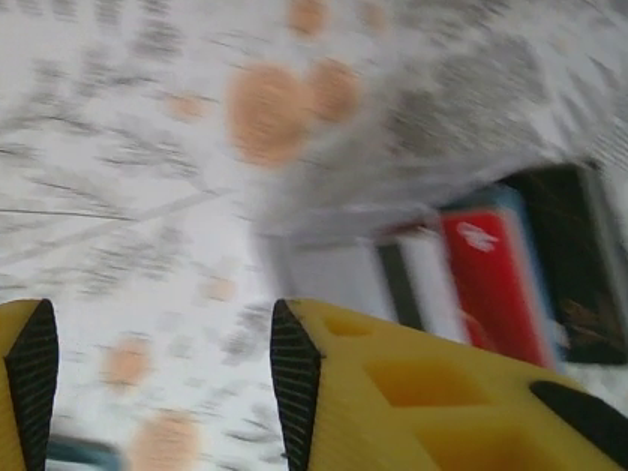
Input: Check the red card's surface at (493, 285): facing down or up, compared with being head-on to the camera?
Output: Down
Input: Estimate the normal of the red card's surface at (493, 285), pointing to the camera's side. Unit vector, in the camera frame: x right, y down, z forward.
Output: x=-0.19, y=0.34, z=-0.92
